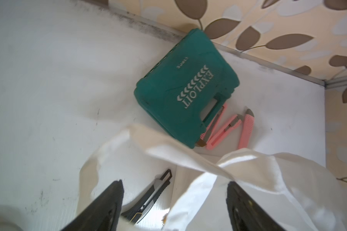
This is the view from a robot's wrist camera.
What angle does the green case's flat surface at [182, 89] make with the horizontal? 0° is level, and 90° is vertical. 1°
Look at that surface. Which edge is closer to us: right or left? the left edge
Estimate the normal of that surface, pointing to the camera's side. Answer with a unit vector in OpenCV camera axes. x=0.30, y=-0.05, z=-0.95
